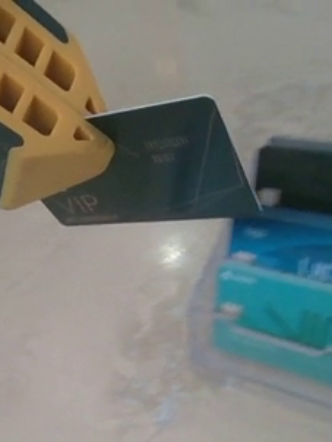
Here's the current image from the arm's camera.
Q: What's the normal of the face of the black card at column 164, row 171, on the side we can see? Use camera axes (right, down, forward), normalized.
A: [-0.22, 0.77, -0.59]
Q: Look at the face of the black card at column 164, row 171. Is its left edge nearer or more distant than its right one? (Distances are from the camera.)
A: More distant
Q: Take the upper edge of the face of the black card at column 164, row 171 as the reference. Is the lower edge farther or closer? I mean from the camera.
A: Farther
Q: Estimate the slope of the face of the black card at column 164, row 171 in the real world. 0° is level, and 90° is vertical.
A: 88°
